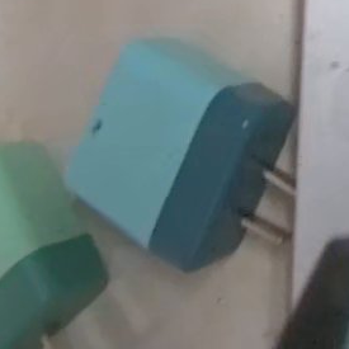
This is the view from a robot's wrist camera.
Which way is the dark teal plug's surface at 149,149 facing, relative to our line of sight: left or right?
Left.
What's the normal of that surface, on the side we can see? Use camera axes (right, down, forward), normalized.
[-0.56, 0.11, -0.82]
